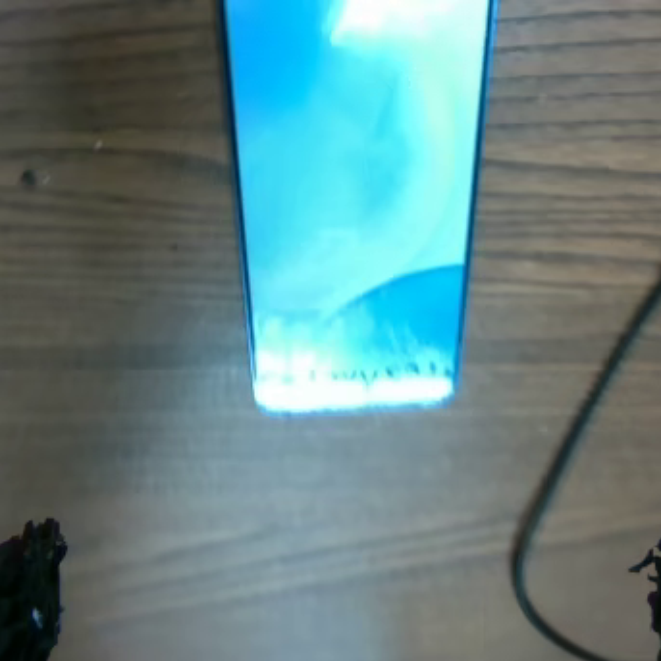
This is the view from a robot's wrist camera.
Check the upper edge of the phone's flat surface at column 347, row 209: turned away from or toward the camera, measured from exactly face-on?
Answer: toward
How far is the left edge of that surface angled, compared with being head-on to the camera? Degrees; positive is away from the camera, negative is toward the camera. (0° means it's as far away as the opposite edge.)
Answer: -5
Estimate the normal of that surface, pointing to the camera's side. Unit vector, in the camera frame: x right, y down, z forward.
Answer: (0.05, 0.47, -0.88)
